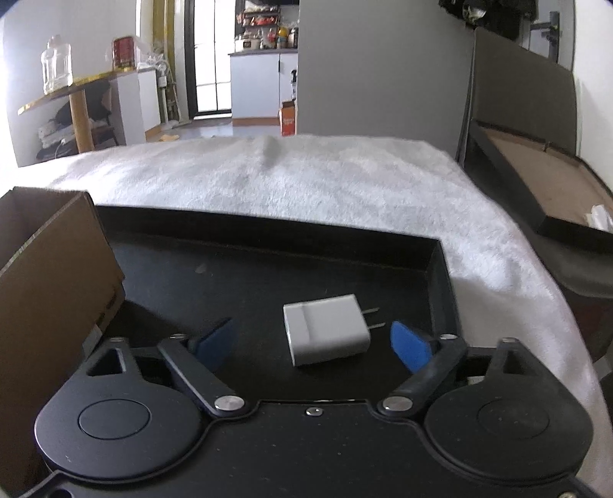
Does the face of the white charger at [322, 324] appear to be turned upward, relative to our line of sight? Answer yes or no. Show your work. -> Normal (right, down, forward): [0.05, -0.76, -0.65]
Result: Yes.
